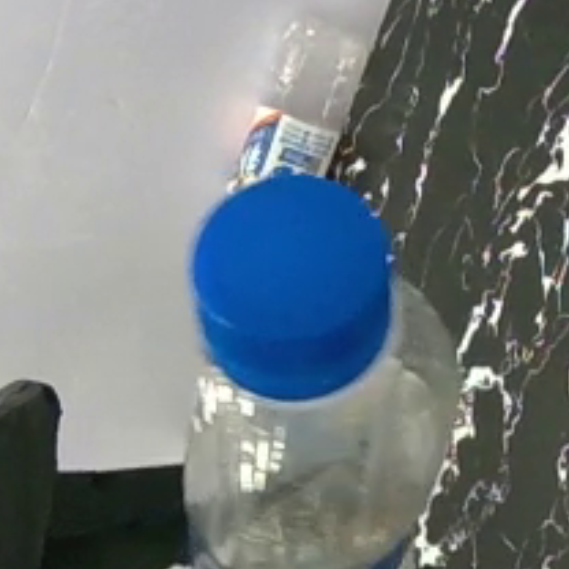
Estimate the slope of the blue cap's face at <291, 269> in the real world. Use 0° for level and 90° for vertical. 54 degrees
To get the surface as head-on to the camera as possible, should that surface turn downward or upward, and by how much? turn it 24 degrees down
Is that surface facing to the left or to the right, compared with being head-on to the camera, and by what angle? 3 degrees left
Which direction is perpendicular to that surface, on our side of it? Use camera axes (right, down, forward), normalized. (-0.06, -0.39, -0.92)
